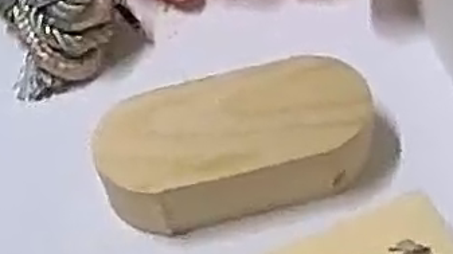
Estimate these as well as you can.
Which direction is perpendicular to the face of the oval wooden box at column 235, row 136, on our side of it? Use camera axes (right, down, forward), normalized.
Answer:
(-0.10, -0.57, -0.81)
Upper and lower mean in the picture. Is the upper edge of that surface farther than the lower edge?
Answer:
yes
